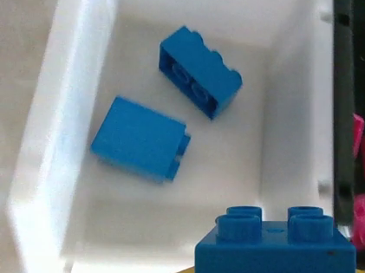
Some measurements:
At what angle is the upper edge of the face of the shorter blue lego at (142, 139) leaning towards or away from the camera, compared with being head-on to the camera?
14° away
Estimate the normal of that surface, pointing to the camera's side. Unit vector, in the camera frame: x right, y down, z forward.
(0.10, -0.25, -0.96)
